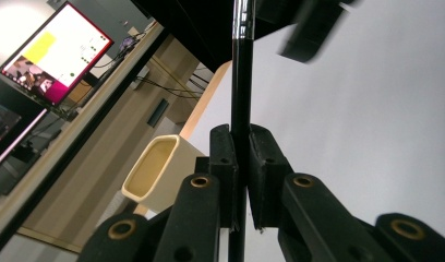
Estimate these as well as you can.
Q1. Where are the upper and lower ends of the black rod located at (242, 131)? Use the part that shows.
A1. (243, 0) and (240, 261)

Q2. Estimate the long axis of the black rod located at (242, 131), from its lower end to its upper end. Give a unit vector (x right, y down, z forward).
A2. [0.00, -0.99, -0.11]

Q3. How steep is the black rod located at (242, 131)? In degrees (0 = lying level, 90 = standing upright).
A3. 39°

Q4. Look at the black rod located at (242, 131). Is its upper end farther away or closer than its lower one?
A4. closer

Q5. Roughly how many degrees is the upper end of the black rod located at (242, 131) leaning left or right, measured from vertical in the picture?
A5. right by 1°

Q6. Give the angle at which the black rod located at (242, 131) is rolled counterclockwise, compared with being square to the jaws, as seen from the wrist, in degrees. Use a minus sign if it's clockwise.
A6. 0

